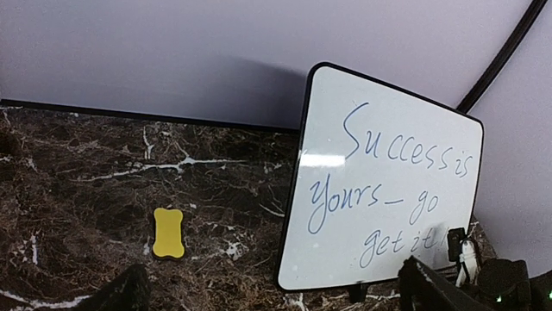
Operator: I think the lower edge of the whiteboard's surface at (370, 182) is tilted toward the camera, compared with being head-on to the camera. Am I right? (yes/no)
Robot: No.
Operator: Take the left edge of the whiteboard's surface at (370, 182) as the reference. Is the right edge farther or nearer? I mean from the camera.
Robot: Farther.
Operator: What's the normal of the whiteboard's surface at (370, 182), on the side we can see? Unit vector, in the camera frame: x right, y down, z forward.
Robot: [0.38, 0.11, -0.92]
